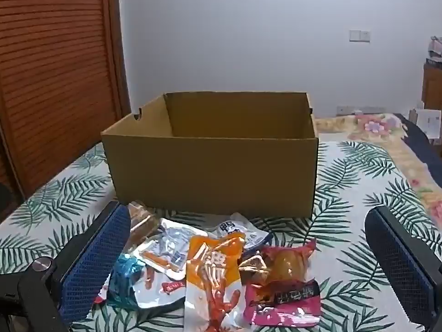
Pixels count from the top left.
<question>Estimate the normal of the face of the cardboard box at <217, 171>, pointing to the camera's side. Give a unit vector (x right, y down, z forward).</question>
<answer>x=-0.21, y=0.52, z=-0.83</answer>
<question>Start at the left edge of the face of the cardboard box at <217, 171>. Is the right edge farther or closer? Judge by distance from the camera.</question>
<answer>closer</answer>
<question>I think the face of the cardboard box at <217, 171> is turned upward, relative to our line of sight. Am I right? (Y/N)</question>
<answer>N</answer>
